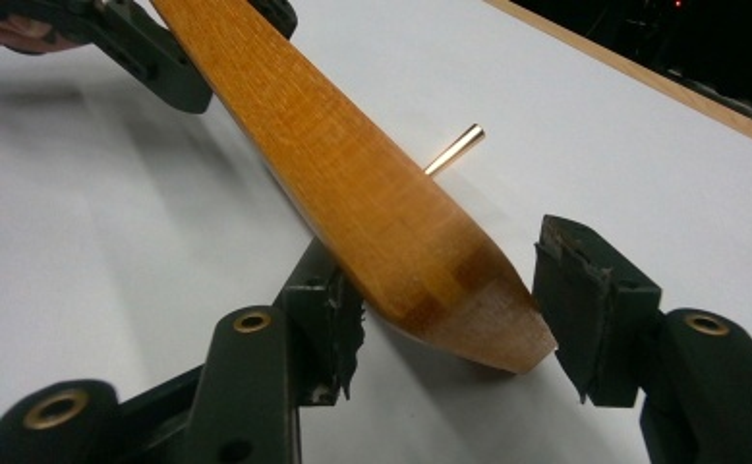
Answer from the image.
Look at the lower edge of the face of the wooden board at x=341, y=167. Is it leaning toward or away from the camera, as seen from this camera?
toward
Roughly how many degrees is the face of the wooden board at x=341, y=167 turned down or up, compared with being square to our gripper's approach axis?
42° up
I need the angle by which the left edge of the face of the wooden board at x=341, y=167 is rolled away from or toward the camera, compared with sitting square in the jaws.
9° away
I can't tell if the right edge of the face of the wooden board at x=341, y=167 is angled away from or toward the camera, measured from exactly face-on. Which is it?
toward
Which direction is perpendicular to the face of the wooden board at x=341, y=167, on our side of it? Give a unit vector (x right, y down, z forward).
(-0.23, -0.40, -0.89)
